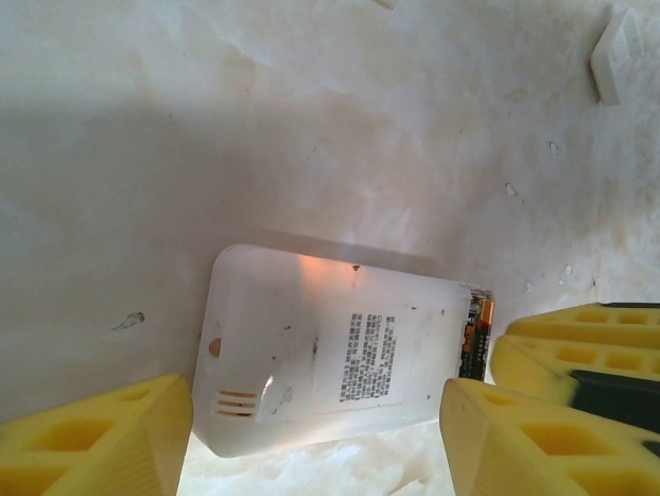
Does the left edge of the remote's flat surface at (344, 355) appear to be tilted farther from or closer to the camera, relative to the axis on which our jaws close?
Closer.

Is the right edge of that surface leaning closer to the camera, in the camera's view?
No.

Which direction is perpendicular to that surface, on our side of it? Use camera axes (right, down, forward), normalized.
(0.63, 0.05, -0.78)

